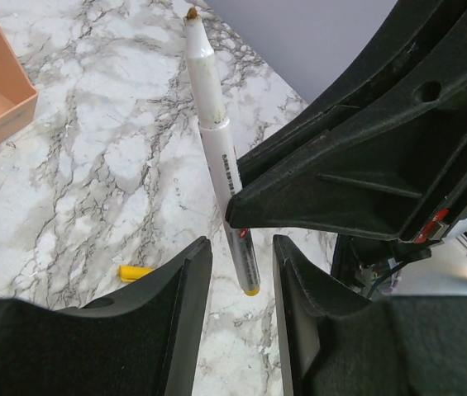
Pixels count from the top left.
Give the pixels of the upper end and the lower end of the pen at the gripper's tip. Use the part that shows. (188, 8) and (251, 295)
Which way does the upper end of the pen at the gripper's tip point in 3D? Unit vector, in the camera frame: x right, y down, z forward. (-0.16, -0.77, -0.62)
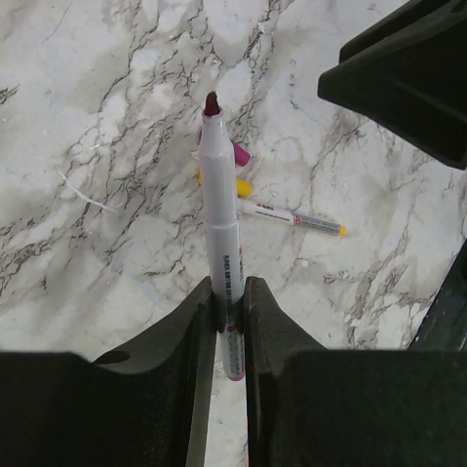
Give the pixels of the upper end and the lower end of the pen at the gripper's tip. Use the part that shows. (210, 92) and (237, 380)
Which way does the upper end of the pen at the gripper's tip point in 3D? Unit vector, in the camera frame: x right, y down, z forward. (-0.05, -0.74, -0.67)
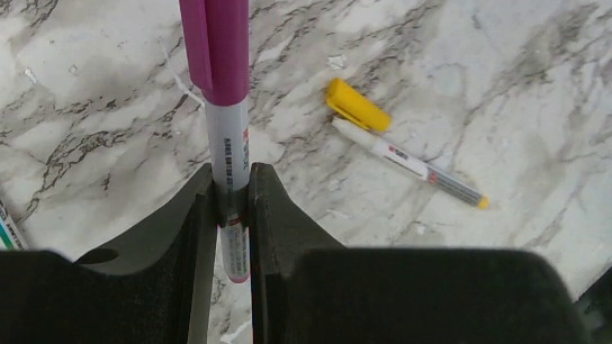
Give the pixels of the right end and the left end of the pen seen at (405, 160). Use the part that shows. (487, 205) and (332, 121)
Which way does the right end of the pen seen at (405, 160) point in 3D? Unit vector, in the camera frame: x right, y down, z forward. (0.78, 0.37, 0.50)
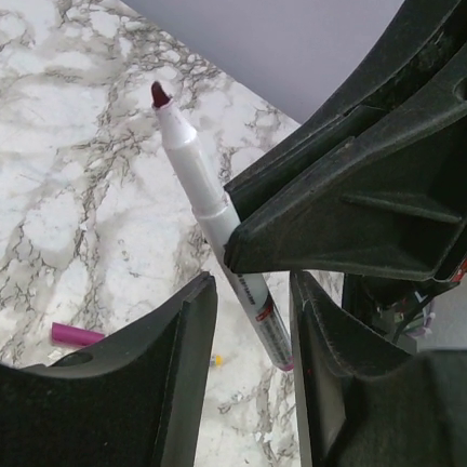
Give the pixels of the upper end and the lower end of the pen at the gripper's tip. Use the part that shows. (152, 83) and (289, 370)
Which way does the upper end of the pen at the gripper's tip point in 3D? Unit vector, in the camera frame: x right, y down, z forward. (-0.30, -0.67, -0.68)
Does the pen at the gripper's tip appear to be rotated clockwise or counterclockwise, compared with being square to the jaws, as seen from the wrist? counterclockwise
